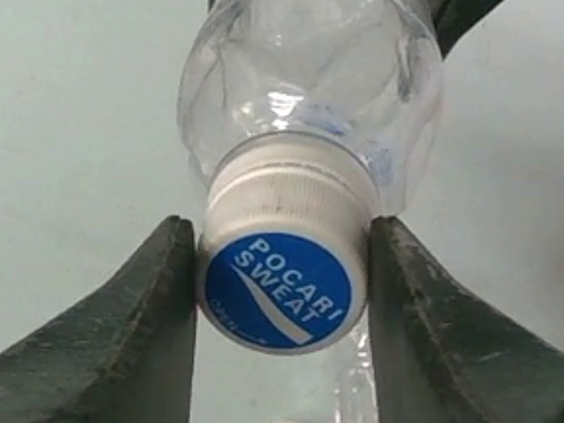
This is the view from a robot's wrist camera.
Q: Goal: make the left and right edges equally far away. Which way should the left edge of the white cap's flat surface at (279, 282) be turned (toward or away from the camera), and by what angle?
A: Turn it 4 degrees toward the camera
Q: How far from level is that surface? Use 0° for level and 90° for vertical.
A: 45 degrees
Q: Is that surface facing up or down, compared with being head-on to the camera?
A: Down
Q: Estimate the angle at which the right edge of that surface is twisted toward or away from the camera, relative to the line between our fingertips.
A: 3 degrees toward the camera
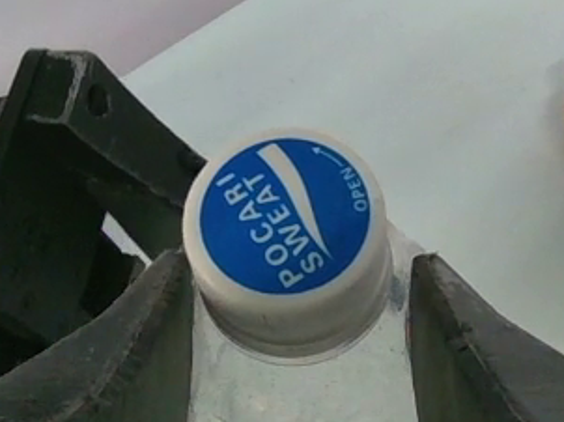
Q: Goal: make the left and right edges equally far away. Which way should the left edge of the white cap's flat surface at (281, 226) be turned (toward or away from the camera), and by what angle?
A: Turn it 5 degrees toward the camera
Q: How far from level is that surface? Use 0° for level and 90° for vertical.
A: 25 degrees
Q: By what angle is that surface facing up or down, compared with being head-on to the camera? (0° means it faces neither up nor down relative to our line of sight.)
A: 17 degrees up
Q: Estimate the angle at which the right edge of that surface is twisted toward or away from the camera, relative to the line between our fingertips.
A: 2 degrees toward the camera
